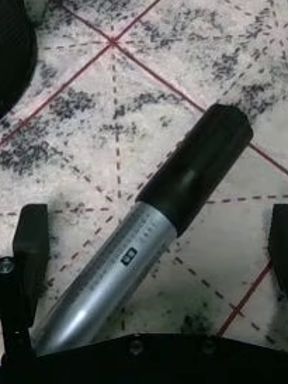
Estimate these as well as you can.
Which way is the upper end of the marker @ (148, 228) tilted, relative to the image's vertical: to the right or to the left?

Right.

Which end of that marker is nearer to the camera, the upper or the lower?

Lower.

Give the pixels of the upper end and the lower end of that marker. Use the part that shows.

(239, 110) and (45, 360)

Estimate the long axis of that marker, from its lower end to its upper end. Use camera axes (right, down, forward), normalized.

x=0.62, y=-0.74, z=0.27

